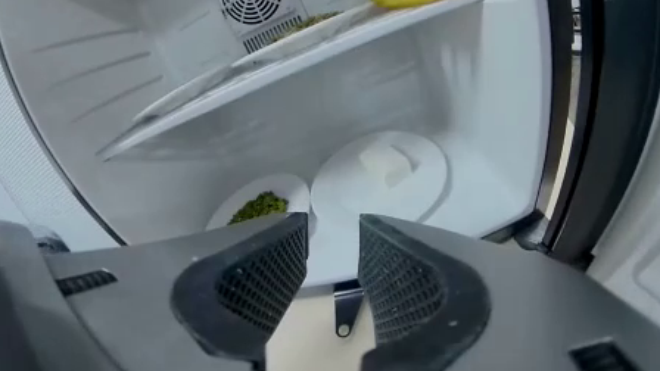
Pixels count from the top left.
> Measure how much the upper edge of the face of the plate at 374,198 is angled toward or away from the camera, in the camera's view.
away by 36°
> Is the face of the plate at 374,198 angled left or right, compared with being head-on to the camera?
left
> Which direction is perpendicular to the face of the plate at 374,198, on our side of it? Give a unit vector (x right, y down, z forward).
(-0.40, -0.61, -0.68)
